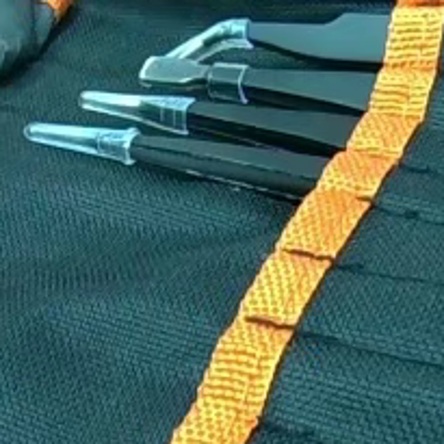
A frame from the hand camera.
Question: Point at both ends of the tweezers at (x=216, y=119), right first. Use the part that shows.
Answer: (x=354, y=138) and (x=80, y=101)

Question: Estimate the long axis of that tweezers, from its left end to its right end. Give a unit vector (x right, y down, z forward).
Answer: x=0.92, y=0.18, z=-0.35

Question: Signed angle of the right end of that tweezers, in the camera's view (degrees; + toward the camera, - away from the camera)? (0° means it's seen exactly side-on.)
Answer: 22

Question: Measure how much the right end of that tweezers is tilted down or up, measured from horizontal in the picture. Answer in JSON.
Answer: {"direction": "down", "degrees": 8}

